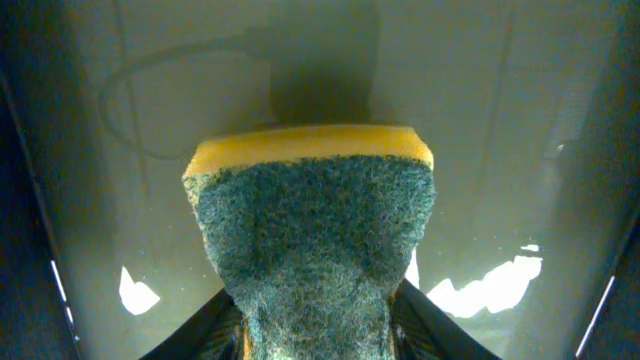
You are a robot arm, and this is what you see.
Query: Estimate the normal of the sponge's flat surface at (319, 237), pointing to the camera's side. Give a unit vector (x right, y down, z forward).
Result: (0.00, 0.33, -0.94)
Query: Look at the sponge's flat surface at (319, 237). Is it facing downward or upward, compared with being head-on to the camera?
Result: Downward.
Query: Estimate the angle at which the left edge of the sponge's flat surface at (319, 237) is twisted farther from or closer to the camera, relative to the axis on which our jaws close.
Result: 0 degrees.
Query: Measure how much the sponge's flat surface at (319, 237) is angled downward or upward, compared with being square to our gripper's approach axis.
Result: 7 degrees upward.
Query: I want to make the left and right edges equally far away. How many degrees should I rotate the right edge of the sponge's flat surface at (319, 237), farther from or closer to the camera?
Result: 0 degrees.
